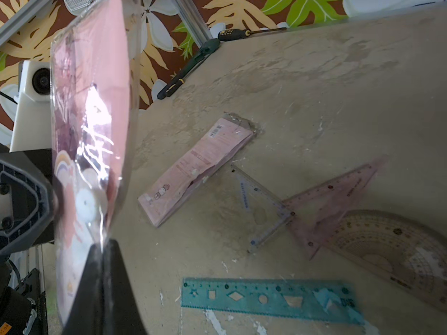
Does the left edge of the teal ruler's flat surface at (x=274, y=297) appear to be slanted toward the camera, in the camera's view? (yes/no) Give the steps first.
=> Normal (right, down, forward): x=-0.41, y=-0.60, z=-0.68
Result: no
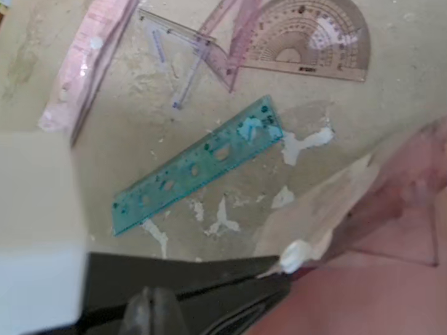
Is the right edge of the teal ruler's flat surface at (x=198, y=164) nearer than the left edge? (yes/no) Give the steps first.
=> Normal (right, down, forward): x=-0.57, y=-0.18, z=-0.80
Result: yes
